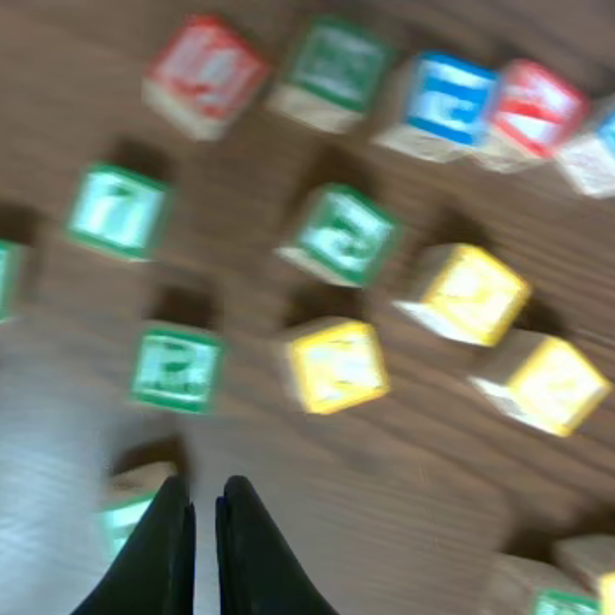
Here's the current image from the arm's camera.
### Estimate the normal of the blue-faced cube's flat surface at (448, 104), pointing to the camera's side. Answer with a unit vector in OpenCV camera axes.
(0.24, 0.07, -0.97)

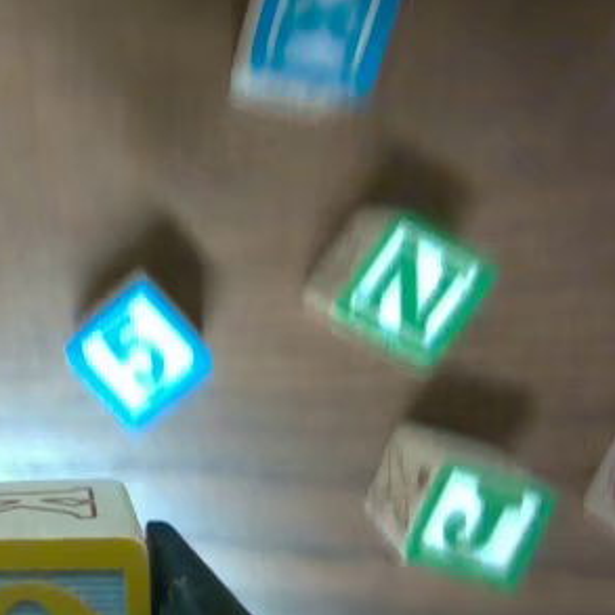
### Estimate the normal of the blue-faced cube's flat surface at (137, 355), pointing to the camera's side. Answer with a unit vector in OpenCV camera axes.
(0.23, 0.15, -0.96)

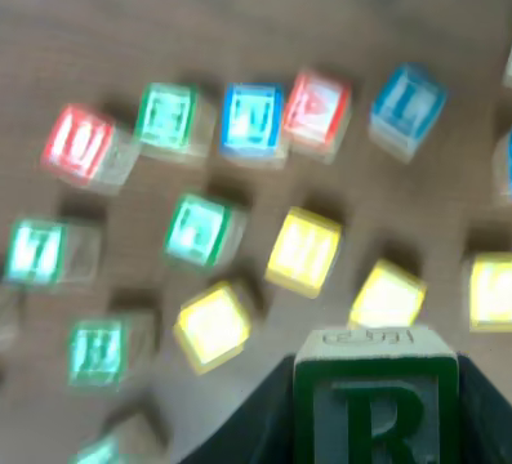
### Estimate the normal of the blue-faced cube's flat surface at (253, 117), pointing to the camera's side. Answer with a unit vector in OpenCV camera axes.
(-0.28, 0.00, -0.96)

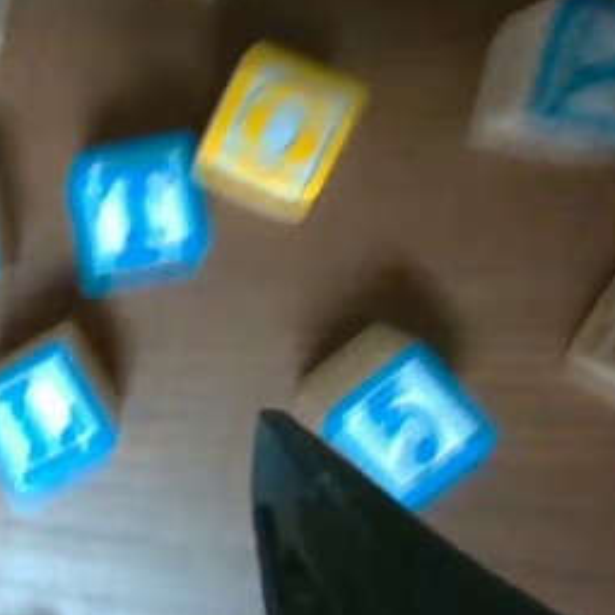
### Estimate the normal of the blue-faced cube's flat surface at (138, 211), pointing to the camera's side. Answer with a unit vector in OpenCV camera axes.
(0.19, 0.14, -0.97)

